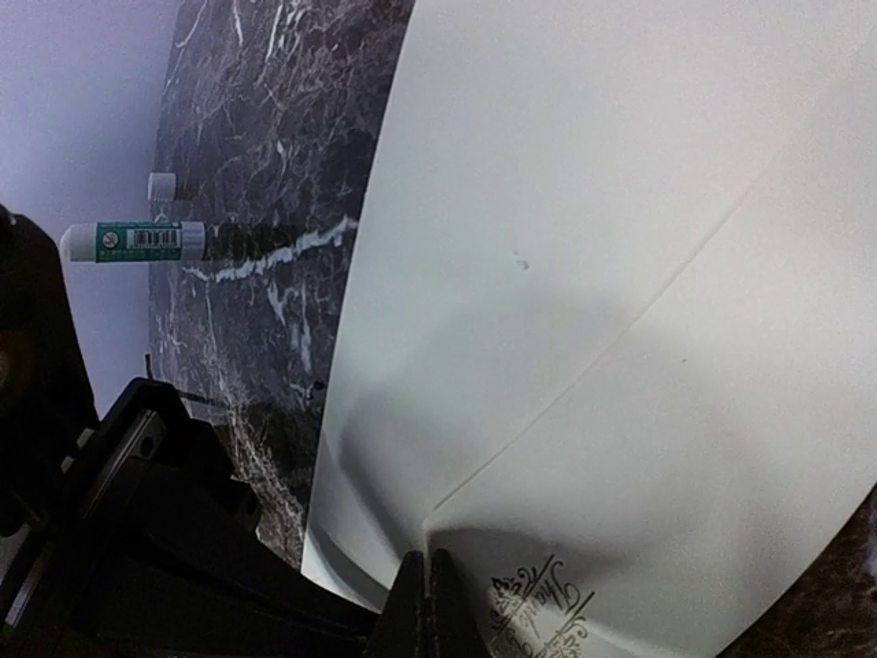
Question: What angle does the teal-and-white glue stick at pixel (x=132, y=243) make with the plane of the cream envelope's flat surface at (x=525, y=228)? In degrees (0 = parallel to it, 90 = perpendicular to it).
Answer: 88 degrees

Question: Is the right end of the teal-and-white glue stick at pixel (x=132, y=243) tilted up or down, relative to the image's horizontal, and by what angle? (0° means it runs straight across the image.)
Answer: Up by 3 degrees

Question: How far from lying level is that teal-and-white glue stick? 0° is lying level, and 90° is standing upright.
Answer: 88 degrees

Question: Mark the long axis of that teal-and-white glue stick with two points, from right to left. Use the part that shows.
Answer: (x=206, y=240) and (x=59, y=247)

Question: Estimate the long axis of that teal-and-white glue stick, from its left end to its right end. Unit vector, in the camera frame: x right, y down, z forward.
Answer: [0.76, -0.09, 0.64]

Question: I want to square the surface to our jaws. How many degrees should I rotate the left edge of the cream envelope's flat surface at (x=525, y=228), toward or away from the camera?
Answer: Turn it toward the camera by 50 degrees

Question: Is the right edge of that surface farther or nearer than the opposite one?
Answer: Nearer

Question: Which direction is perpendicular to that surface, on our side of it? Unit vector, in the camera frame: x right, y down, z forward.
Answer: [-0.75, 0.05, -0.66]

